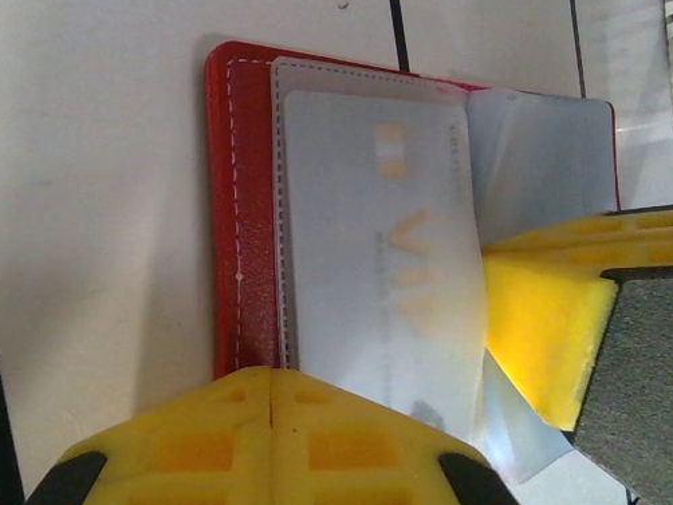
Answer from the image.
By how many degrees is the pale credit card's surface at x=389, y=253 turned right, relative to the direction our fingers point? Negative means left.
36
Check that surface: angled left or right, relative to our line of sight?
right
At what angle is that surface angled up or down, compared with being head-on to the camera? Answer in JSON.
{"direction": "down", "degrees": 3}
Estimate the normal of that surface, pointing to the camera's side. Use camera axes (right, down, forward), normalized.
[0.65, 0.04, -0.76]
